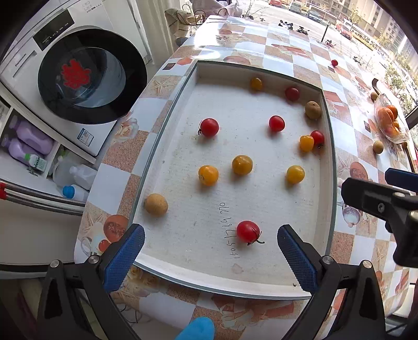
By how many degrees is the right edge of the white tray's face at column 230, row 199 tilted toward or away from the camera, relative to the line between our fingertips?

4 degrees toward

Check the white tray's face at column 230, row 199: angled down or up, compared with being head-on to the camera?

Up

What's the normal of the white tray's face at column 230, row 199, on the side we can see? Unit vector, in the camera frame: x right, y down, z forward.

x=-0.06, y=-0.34, z=-0.94

